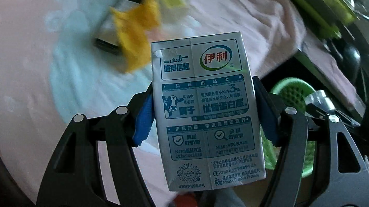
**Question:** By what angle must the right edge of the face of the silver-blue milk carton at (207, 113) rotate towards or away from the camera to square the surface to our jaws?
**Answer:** Turn it away from the camera by 1°

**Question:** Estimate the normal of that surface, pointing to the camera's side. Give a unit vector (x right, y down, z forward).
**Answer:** x=-0.13, y=-0.01, z=-0.99

